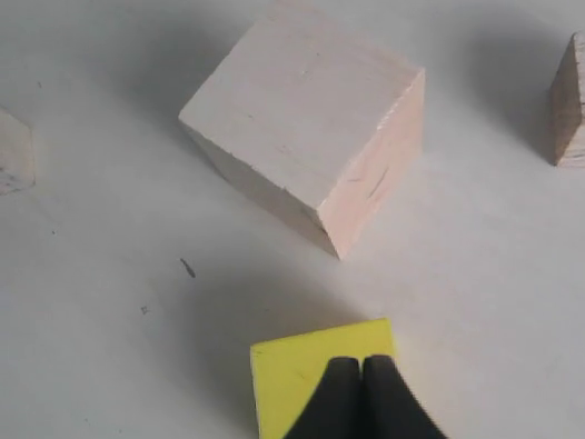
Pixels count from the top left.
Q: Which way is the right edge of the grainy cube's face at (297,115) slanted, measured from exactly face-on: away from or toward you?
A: toward me
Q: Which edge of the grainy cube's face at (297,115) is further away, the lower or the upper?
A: the upper edge
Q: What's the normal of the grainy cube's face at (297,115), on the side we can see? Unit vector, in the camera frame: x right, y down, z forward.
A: [-0.25, -0.32, -0.91]
